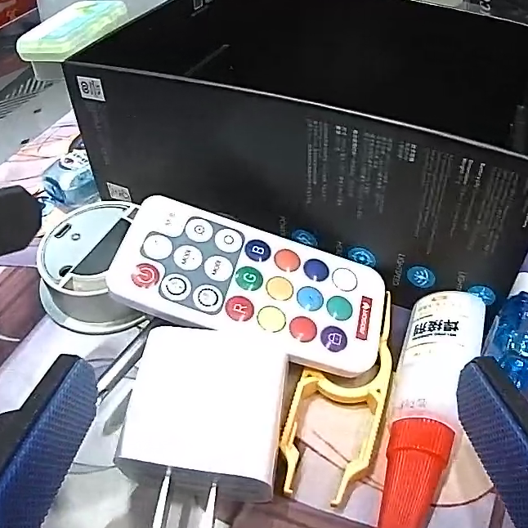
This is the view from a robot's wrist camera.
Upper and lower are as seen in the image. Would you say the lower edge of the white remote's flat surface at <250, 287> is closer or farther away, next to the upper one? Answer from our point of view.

Closer.

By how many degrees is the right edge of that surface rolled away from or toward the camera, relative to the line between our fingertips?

Away by 13 degrees.

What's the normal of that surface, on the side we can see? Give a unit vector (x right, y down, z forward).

(0.21, -0.51, -0.83)

